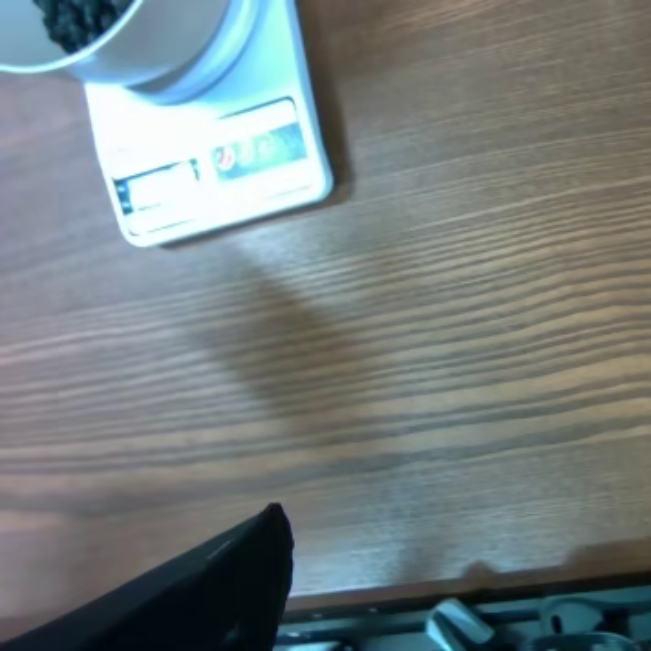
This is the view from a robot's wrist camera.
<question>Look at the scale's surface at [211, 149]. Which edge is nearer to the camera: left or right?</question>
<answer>right</answer>
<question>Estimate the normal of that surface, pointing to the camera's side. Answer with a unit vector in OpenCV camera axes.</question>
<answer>x=-0.53, y=0.13, z=-0.84</answer>
